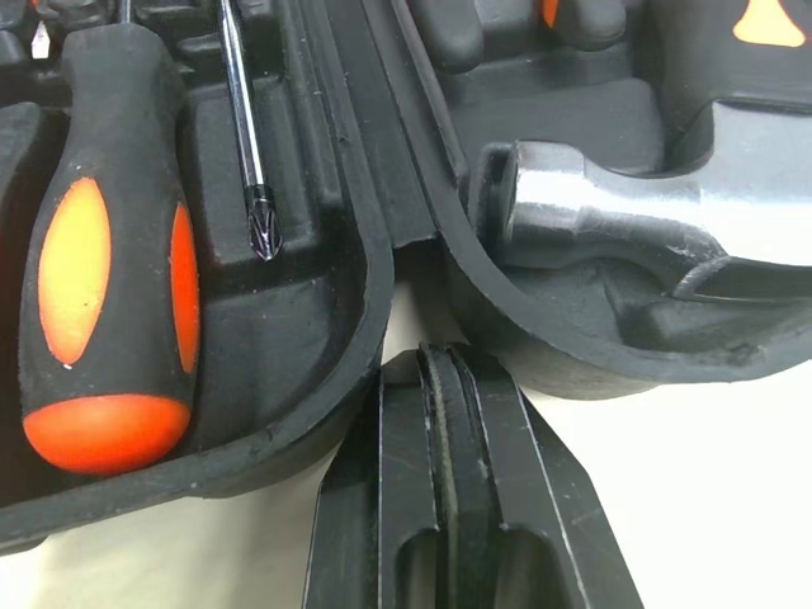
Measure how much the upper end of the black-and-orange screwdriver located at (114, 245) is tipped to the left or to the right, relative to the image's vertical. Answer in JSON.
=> {"direction": "right", "degrees": 3}
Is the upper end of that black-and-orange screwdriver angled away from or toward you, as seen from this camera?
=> Away
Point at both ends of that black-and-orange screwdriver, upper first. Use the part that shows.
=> (129, 2) and (100, 475)
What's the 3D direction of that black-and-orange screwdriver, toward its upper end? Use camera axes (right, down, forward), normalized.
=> x=-0.20, y=-0.88, z=0.44
